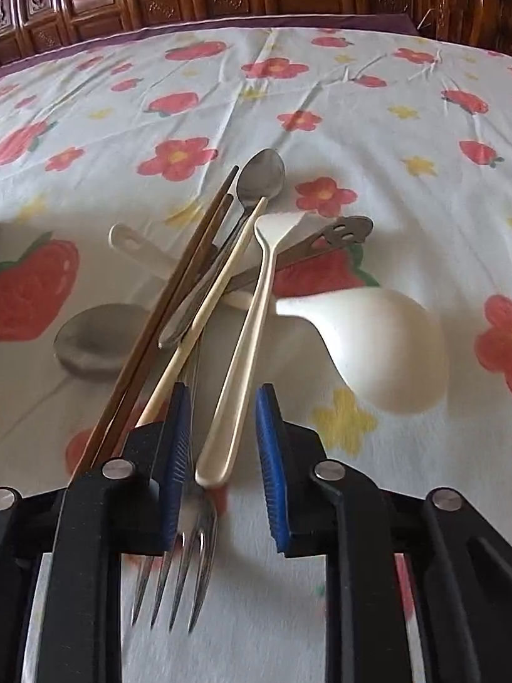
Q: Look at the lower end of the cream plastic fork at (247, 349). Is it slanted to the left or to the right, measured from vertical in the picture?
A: To the left
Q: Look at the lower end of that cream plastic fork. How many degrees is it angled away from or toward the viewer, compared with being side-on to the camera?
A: Toward the viewer by 17°
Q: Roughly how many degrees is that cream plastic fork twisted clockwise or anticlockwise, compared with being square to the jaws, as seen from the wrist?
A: Clockwise by 18°
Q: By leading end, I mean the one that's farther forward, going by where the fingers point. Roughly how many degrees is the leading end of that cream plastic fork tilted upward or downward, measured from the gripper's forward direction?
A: Upward by 54°
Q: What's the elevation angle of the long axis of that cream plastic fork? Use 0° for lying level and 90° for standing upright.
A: 12°
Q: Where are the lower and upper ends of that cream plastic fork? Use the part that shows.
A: (210, 489) and (280, 208)
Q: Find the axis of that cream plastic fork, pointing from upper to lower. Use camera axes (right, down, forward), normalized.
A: [-0.23, 0.93, -0.27]
